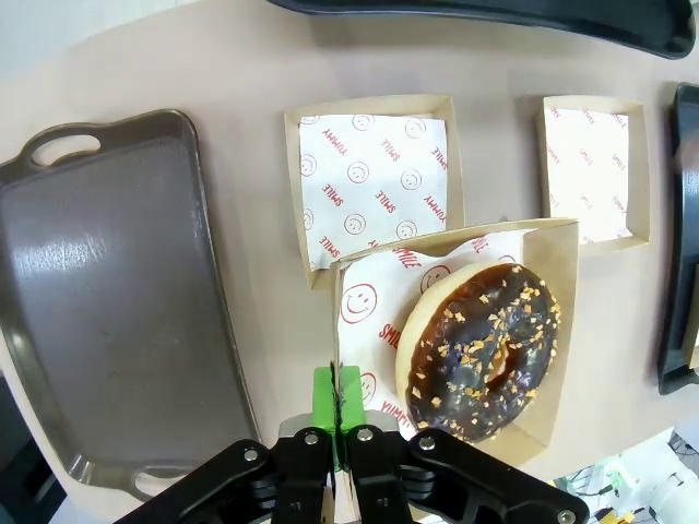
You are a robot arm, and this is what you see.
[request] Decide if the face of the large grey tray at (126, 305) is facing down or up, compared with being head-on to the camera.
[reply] Down
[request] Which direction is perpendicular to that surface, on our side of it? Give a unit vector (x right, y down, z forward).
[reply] (0.05, 0.23, -0.97)
